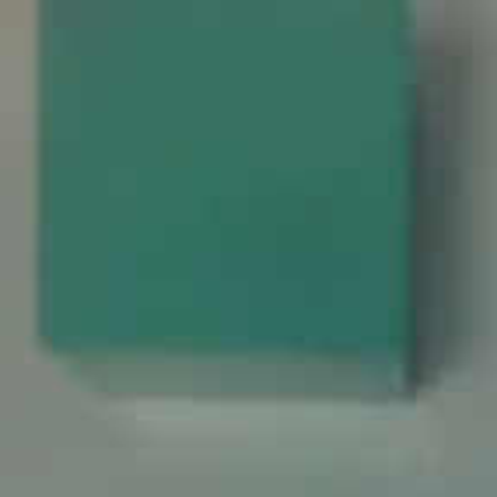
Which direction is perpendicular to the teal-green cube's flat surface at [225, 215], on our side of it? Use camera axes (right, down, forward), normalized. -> [-0.07, -0.20, -0.98]
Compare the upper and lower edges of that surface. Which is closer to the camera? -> Lower.
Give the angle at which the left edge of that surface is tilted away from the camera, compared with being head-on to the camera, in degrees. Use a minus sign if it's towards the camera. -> 5
